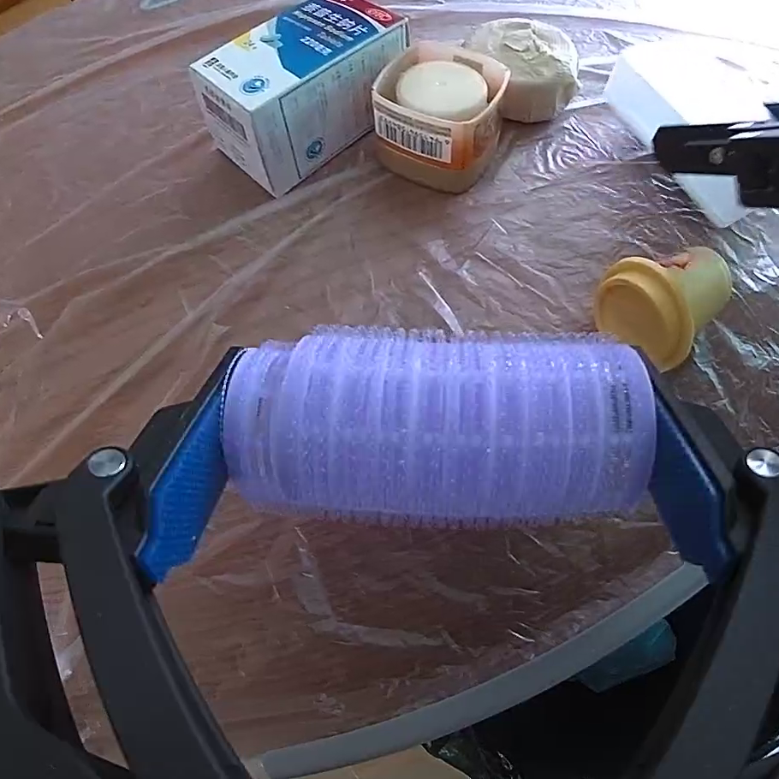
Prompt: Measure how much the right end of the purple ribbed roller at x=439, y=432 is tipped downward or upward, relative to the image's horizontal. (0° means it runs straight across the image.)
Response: 0 deg

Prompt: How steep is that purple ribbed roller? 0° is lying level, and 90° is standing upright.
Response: 0 deg

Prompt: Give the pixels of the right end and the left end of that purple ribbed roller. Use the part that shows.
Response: x=656, y=421 and x=222, y=420

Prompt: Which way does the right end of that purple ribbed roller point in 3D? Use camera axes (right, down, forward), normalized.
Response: x=1.00, y=0.02, z=-0.07

